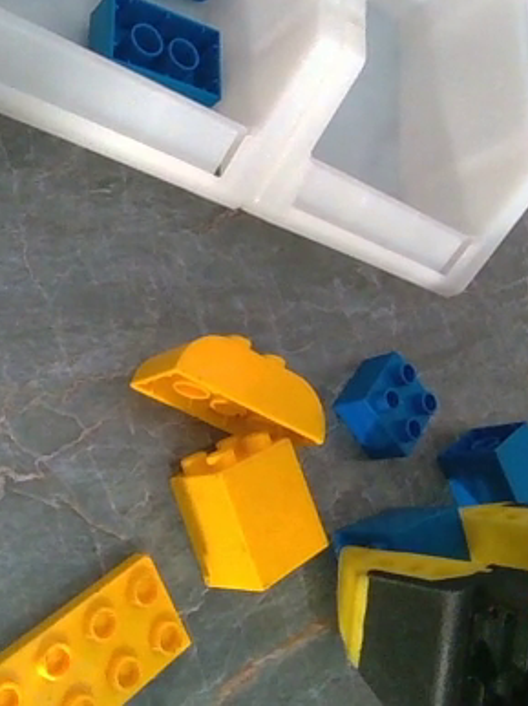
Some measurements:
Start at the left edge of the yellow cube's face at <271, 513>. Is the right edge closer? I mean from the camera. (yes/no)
no
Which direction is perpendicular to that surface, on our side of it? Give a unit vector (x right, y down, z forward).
(0.60, -0.19, -0.78)
